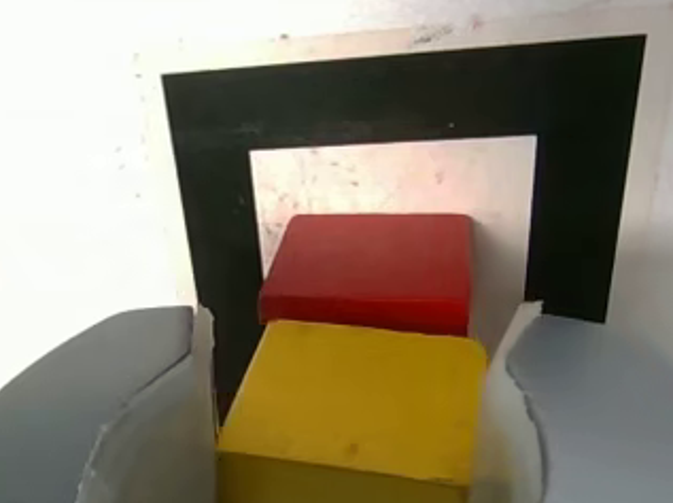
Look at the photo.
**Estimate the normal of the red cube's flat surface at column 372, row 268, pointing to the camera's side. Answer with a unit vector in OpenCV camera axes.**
[-0.03, -0.89, -0.45]

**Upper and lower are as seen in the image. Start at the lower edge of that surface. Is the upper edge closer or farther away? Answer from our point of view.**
Farther away.

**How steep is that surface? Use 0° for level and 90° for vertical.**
89 deg.

